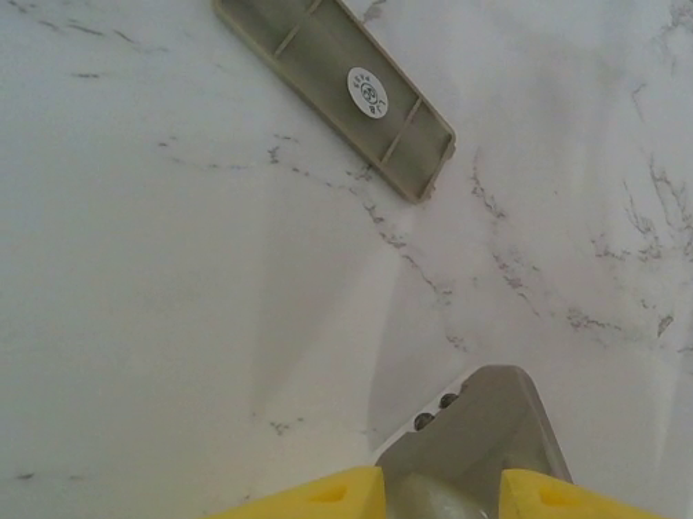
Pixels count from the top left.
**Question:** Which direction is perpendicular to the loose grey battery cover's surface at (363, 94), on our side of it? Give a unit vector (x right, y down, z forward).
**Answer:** [0.54, -0.16, -0.83]

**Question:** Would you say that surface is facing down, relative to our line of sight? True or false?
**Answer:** False.

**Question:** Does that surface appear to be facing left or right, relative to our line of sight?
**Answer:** Right.

